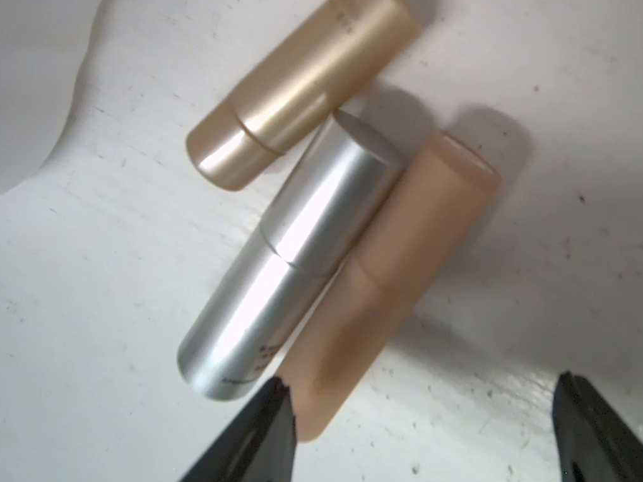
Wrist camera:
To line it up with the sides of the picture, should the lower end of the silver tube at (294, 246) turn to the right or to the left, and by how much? Turn it 34 degrees right.
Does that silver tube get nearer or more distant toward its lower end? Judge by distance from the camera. More distant.
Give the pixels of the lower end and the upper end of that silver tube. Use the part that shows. (197, 391) and (374, 129)
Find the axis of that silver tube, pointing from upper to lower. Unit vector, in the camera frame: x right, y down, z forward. [-0.53, 0.73, 0.43]
